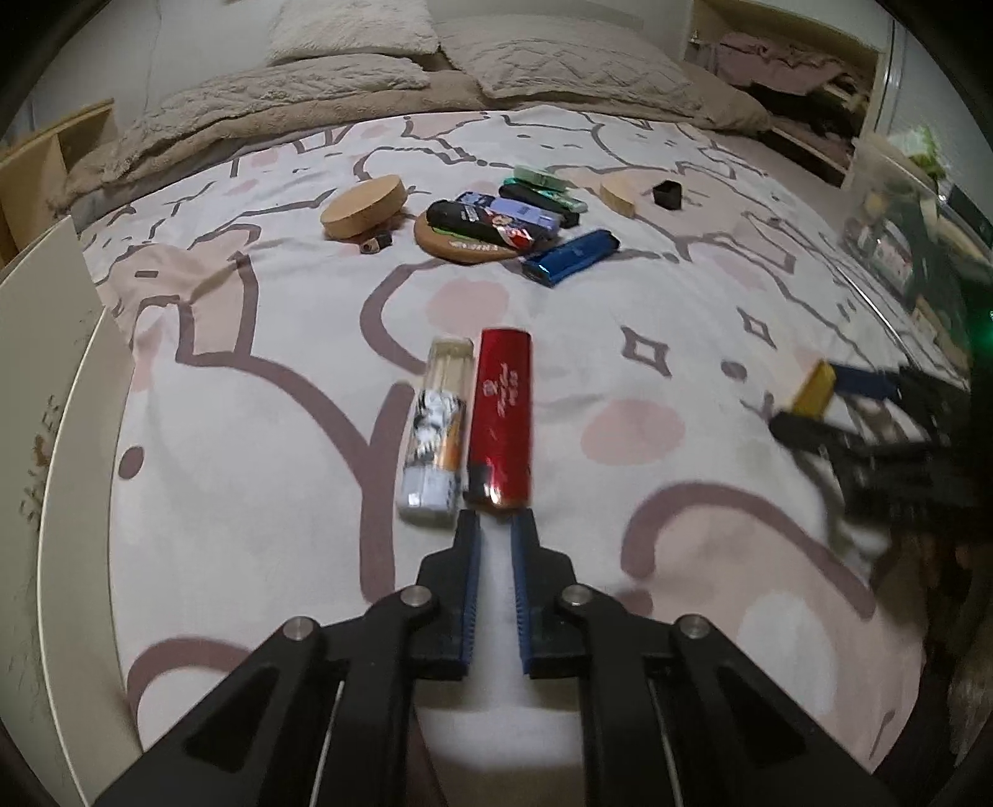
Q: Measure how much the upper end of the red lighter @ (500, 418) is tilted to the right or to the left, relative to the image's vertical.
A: right by 3 deg
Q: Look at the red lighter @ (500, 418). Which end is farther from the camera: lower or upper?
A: upper
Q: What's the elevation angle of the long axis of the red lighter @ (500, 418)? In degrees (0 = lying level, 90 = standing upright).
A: 2 deg
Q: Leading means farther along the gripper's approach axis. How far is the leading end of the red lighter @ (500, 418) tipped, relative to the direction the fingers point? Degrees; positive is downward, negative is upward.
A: -42
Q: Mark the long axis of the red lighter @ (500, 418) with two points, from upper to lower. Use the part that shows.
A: (505, 328) and (495, 509)
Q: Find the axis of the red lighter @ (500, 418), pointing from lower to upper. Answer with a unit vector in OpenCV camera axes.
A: (0.05, -0.81, 0.59)
